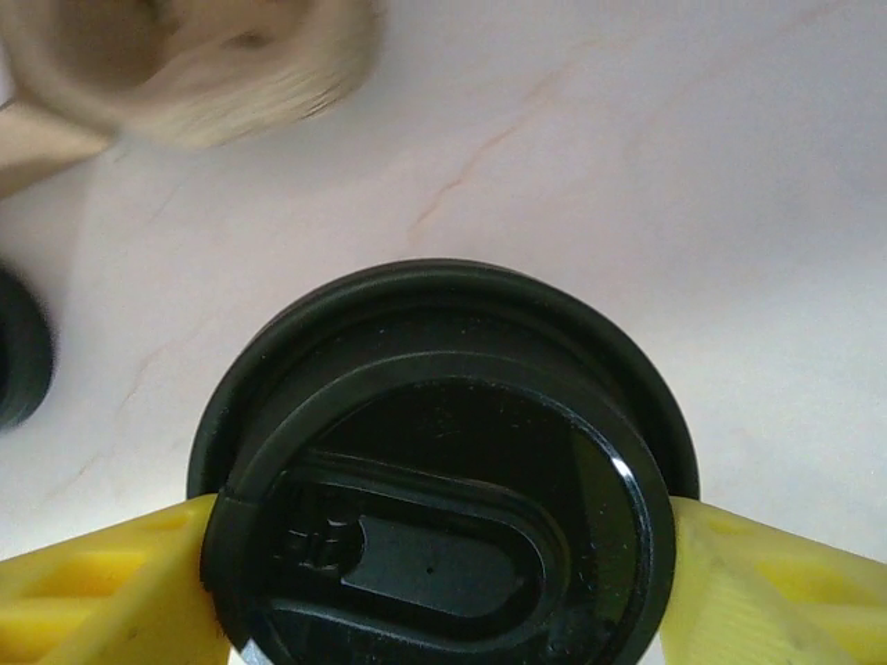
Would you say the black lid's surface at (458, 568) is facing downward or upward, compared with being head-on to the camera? down
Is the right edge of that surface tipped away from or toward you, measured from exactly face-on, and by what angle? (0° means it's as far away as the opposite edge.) away by 3°
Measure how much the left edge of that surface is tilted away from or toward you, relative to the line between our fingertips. toward by 1°
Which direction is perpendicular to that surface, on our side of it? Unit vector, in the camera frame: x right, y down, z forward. [0.02, 0.12, -0.99]
